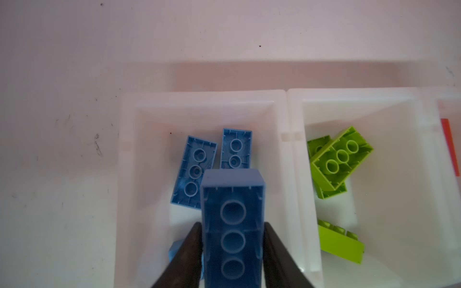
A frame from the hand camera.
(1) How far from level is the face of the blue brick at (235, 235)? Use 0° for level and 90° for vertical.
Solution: 13 degrees
